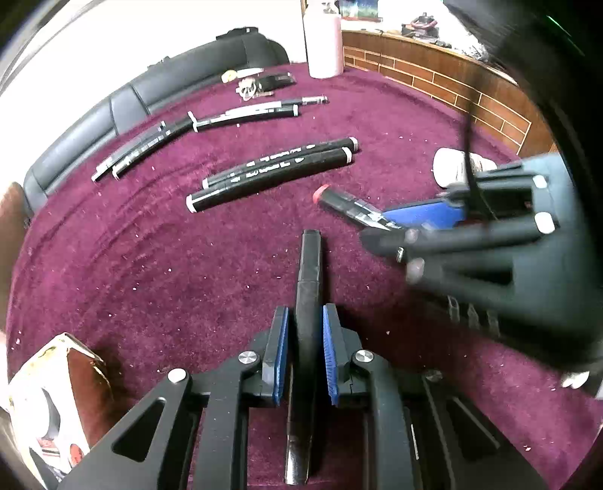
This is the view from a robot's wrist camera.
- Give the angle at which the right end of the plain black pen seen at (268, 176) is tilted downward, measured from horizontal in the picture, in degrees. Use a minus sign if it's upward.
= -18
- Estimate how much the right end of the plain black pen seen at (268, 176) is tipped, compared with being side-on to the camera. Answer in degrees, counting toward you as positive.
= -5
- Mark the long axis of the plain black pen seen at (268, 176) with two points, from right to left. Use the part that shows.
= (352, 154) and (187, 207)
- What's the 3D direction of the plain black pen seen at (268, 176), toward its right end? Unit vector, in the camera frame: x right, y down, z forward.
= x=0.94, y=-0.33, z=0.12
